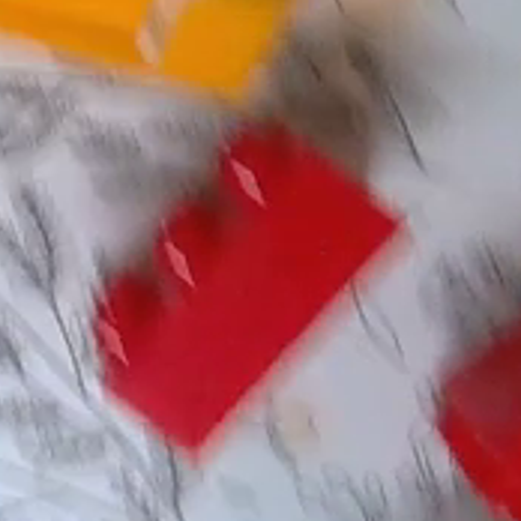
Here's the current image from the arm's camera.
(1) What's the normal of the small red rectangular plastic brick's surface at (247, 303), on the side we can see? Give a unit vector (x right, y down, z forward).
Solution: [0.07, 0.22, -0.97]
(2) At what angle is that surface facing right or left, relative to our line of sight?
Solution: right by 4°
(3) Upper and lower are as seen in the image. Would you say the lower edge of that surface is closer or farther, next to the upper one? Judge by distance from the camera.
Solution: farther
